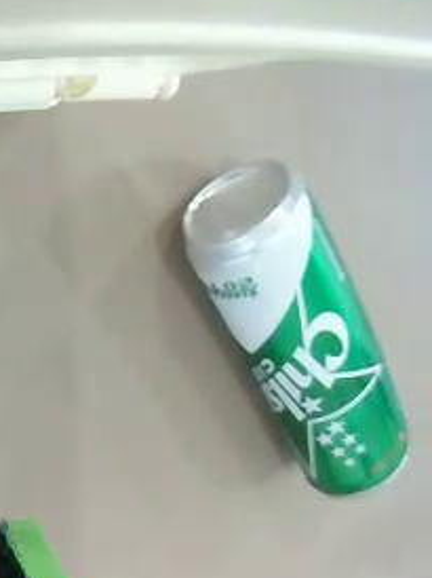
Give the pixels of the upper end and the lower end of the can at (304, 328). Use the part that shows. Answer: (218, 176) and (375, 486)
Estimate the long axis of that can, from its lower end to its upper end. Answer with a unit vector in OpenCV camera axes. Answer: (-0.48, -0.76, -0.43)
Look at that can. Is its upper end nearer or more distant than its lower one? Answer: nearer
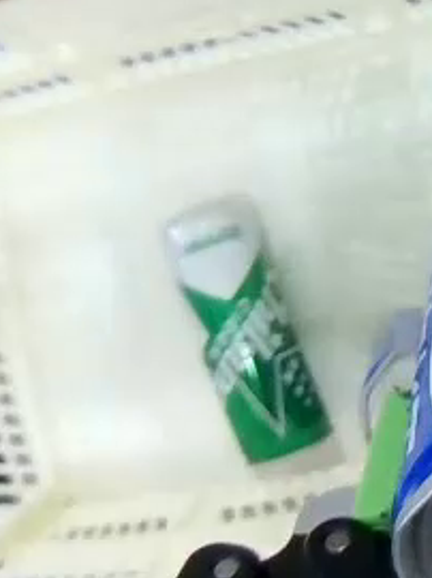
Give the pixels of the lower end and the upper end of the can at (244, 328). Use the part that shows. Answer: (292, 451) and (202, 204)
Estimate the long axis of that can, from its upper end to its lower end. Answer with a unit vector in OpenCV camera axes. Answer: (0.33, 0.94, -0.01)
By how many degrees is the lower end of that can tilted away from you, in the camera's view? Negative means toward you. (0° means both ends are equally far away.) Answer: 3
